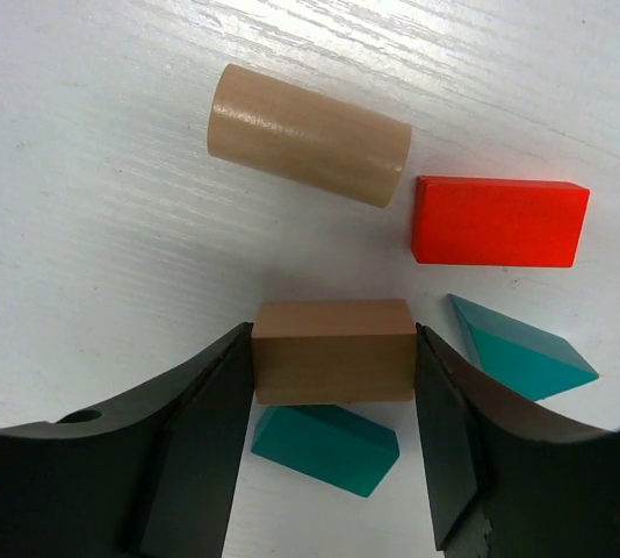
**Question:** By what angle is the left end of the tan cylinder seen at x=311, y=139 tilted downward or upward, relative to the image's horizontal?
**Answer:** 18° up

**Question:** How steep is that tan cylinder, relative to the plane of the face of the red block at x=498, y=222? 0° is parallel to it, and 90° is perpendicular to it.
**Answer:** 1°

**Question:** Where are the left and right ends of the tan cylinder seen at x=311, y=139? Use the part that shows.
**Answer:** x=211, y=107 and x=403, y=168

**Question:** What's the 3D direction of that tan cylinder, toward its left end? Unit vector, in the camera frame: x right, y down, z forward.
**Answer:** x=-0.96, y=-0.26, z=-0.06

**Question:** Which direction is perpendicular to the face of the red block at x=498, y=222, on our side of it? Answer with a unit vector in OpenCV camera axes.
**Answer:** x=-0.05, y=0.35, z=-0.94

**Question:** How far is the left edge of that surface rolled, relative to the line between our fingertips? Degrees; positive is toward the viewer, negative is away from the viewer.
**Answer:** 3

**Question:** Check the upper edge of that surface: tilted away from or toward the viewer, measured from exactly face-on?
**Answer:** Toward

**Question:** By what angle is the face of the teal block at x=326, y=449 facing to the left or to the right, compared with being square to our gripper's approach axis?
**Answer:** 4° right

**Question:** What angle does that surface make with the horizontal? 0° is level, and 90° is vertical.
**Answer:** 1°

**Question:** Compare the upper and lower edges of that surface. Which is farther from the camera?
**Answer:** Lower

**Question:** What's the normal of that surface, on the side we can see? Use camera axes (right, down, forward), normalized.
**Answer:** x=-0.04, y=0.35, z=-0.93

